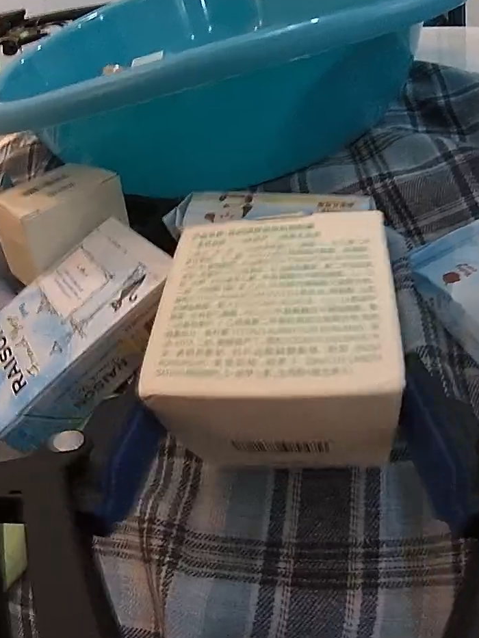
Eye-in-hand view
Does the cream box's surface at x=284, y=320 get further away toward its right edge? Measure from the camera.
No.

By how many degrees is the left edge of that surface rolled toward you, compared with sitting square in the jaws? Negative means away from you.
-10

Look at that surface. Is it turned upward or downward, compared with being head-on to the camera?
Upward.

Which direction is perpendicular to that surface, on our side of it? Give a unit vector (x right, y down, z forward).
x=-0.24, y=-0.55, z=-0.80

